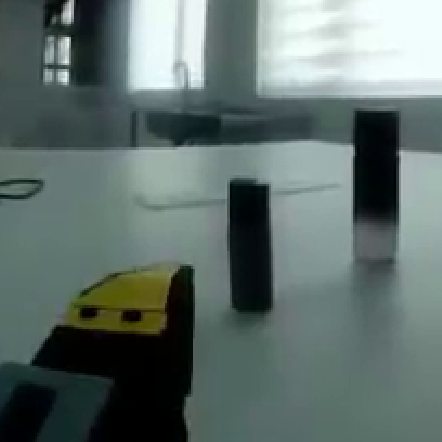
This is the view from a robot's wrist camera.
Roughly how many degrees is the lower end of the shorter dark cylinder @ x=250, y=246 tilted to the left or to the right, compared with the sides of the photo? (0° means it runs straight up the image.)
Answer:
right by 2 degrees
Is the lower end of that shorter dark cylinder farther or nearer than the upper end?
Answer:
farther
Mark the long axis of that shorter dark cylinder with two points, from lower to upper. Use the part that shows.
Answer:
x=253, y=311 and x=249, y=180
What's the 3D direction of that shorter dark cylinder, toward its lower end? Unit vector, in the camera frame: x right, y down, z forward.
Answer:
(0.02, 0.96, 0.29)
